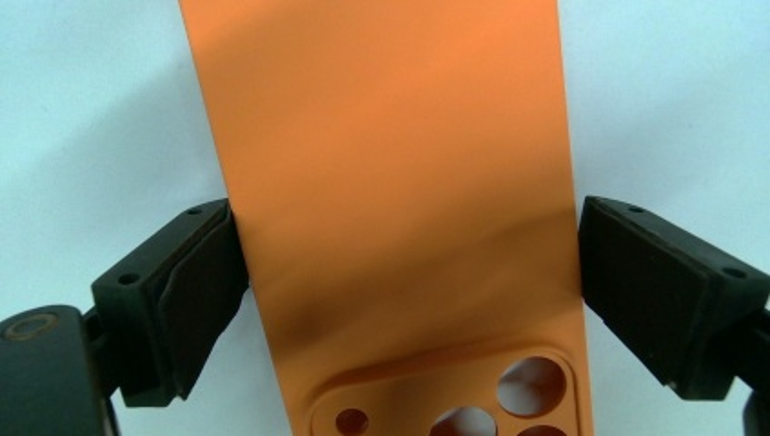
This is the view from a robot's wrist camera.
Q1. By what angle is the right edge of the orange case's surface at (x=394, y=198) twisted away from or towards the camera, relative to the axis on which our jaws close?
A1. Away from the camera by 3 deg.

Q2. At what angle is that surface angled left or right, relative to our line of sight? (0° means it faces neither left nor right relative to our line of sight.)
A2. Right by 4 deg.

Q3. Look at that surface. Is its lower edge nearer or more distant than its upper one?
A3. More distant.

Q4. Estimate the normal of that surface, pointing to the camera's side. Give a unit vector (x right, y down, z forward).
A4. (0.04, 0.20, -0.98)

